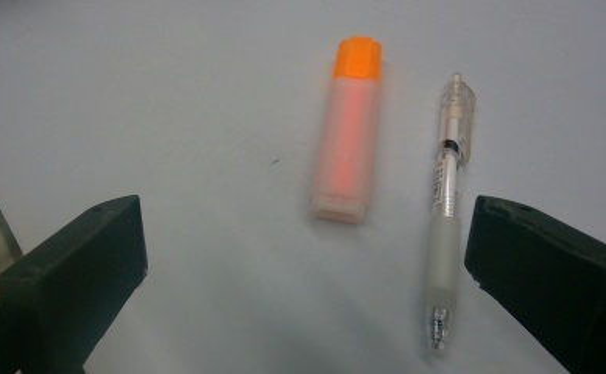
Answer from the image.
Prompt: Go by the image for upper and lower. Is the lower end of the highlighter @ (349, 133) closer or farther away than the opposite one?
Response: Closer.

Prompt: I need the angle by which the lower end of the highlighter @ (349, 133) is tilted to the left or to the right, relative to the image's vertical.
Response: Left by 8°.

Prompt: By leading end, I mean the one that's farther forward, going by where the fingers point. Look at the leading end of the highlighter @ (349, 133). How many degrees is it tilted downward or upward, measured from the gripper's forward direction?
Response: Up by 44°.

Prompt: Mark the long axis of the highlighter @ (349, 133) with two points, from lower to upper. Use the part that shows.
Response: (337, 221) and (362, 36)

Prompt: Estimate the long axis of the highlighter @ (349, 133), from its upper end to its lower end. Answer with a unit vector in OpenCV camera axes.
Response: [-0.17, 0.86, -0.48]

